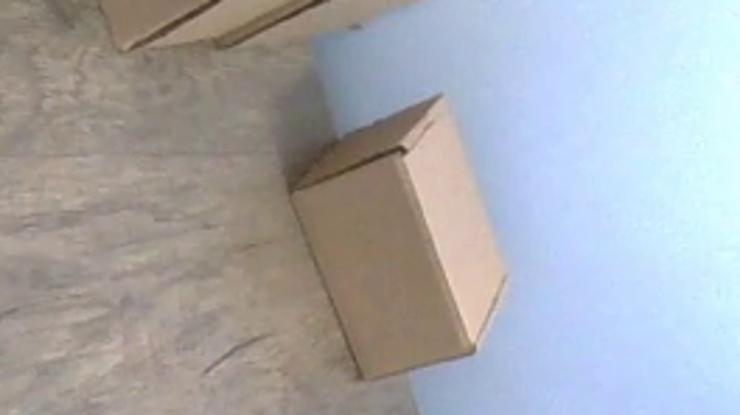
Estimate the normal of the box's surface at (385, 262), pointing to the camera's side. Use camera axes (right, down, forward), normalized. (-0.28, 0.31, -0.91)
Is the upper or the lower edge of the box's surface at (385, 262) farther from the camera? the lower edge
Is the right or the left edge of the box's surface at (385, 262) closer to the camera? the right edge
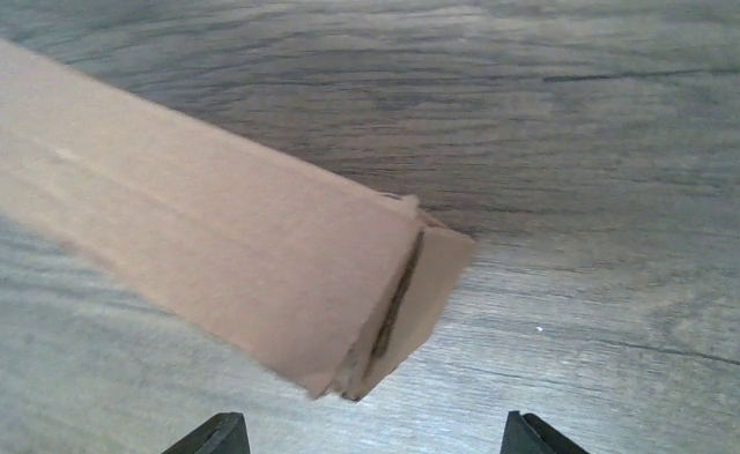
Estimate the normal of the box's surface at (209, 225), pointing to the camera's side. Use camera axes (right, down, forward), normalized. (-0.16, -0.44, -0.88)
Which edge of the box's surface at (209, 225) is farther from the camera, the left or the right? the left edge
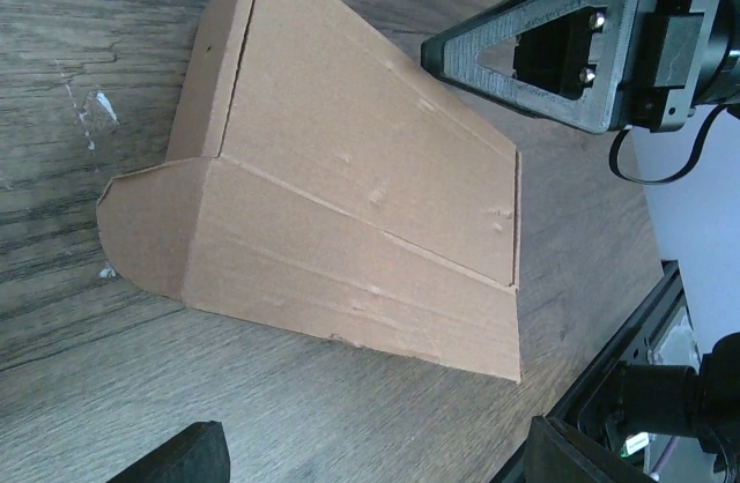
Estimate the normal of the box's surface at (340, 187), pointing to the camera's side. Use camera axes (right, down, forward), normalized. (0.67, -0.19, -0.72)
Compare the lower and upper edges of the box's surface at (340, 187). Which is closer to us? the lower edge
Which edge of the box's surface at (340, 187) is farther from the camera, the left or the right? the right edge
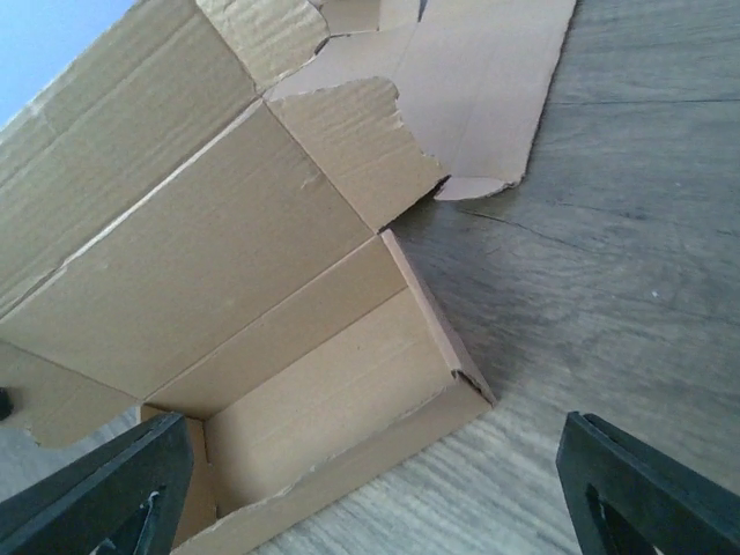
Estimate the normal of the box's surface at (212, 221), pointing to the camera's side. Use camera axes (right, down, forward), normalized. (0.34, 0.68, -0.65)
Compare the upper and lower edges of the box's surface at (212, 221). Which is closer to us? the upper edge
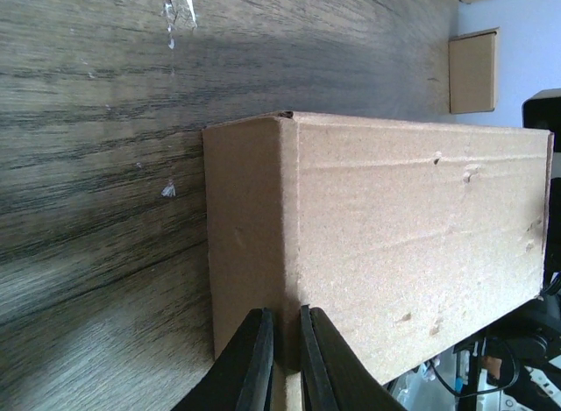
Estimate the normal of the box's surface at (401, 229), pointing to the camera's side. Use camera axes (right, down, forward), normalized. (0.59, 0.12, -0.80)
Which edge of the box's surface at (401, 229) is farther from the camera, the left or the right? the right edge
